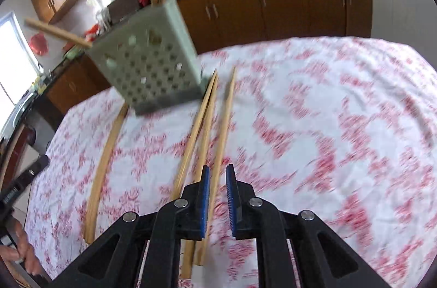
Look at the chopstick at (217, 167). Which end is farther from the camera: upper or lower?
Upper.
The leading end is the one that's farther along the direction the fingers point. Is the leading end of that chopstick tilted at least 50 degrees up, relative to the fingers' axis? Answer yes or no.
No.
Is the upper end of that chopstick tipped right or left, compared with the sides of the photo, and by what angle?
Right by 10 degrees.
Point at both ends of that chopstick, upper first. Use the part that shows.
(234, 67) and (199, 265)
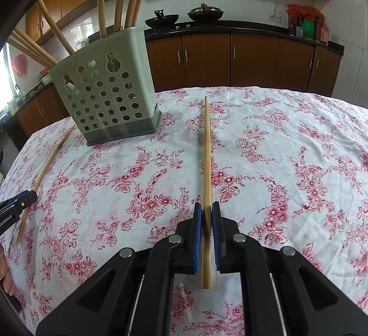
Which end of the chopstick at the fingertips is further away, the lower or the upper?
Upper.
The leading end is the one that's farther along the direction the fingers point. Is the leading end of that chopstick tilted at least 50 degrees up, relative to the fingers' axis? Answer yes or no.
No.
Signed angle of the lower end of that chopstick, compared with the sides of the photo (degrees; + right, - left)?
0
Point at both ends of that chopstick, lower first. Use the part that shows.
(206, 288) and (207, 96)
